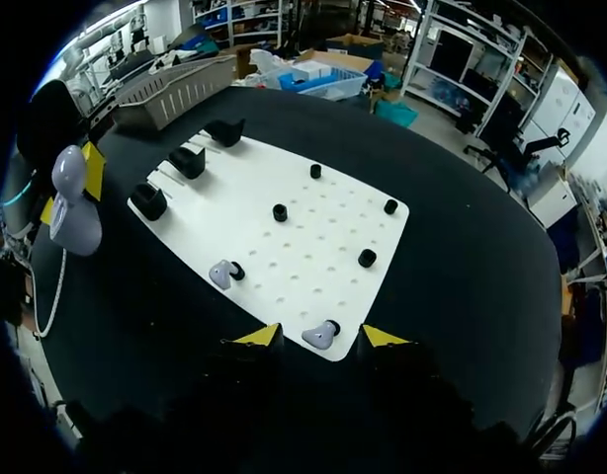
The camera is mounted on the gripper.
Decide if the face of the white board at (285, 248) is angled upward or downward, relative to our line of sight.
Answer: up
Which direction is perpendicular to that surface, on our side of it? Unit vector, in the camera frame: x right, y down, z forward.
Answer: (0.00, -0.47, -0.88)
